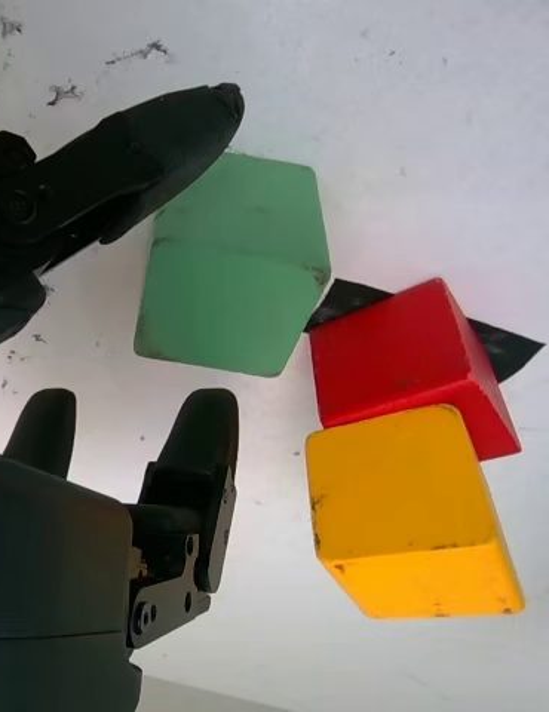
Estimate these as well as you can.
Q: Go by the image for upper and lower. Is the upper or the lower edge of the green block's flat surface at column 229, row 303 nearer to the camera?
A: upper
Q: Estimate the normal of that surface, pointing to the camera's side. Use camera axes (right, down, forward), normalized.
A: (0.08, 0.68, -0.73)
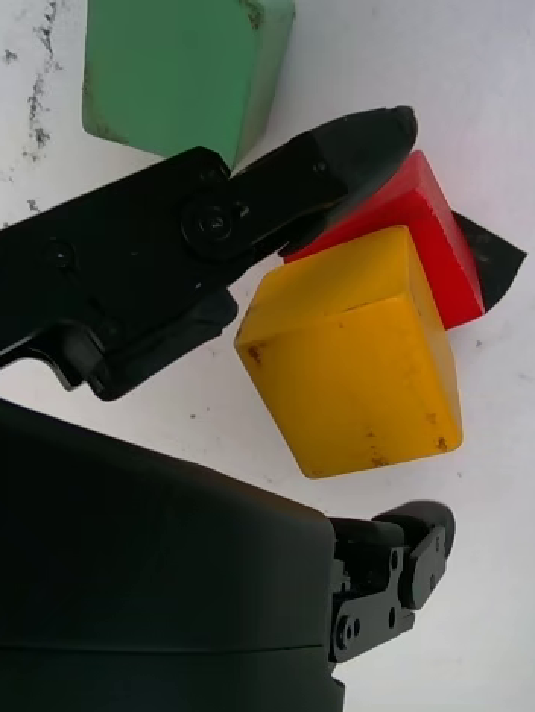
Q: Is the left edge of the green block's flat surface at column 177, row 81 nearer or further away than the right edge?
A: further away
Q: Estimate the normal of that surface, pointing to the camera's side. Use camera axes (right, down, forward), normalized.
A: (-0.12, 0.47, -0.87)
